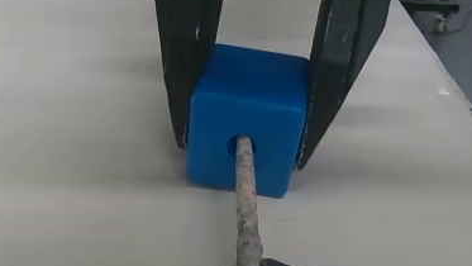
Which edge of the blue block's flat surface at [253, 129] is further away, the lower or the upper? lower
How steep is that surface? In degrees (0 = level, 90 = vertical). 85°
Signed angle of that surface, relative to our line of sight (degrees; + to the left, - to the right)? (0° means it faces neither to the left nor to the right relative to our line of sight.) 7
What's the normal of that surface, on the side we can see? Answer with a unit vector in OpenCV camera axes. [-0.14, 0.45, -0.88]
